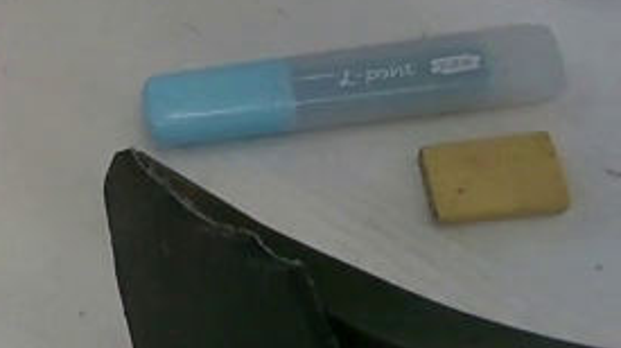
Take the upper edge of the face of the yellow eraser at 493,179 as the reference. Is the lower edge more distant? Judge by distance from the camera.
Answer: Nope.
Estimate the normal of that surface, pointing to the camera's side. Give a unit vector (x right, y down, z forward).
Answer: [-0.01, -0.24, -0.97]
